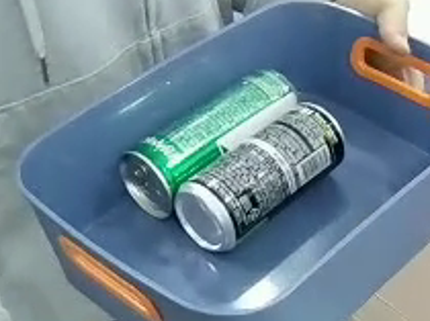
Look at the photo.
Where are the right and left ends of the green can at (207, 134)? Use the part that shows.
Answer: (289, 81) and (127, 190)
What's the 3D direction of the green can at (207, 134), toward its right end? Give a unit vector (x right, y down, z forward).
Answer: (0.72, -0.52, 0.45)
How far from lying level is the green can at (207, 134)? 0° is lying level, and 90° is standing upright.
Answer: 1°.
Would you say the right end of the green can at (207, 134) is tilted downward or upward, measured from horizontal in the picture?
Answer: Up.
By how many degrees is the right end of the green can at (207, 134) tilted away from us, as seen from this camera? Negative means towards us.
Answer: 28
